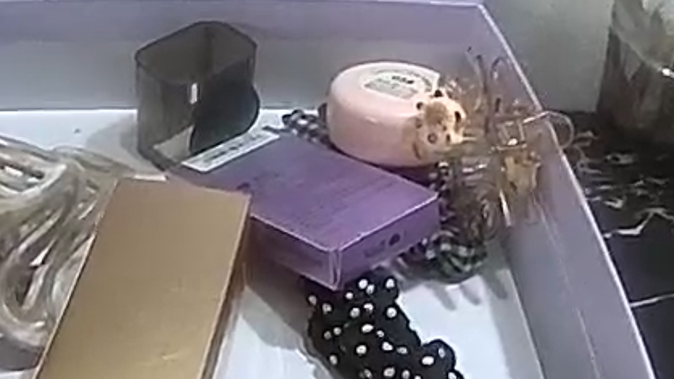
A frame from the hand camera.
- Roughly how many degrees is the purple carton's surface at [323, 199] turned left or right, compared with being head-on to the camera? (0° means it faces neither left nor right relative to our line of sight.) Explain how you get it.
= Normal (right, down, forward): [-0.04, -0.88, -0.47]
Result: Left by 6°.
